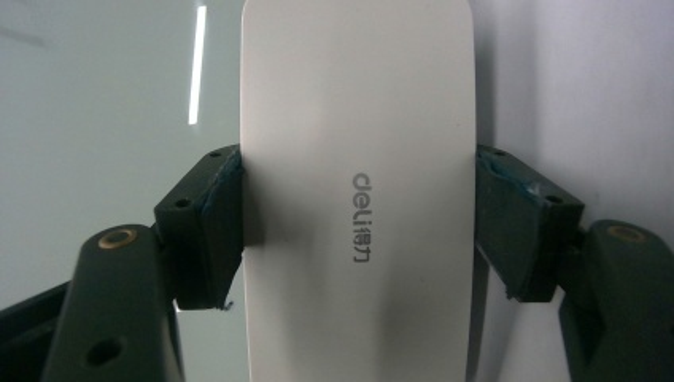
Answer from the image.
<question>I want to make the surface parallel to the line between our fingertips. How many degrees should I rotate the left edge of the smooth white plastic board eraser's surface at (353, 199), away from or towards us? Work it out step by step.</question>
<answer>Normal (right, down, forward): (-0.01, 0.02, -1.00)
Line between the fingertips: (1.00, 0.00, 0.00)
Result: Turn it 1° towards us</answer>
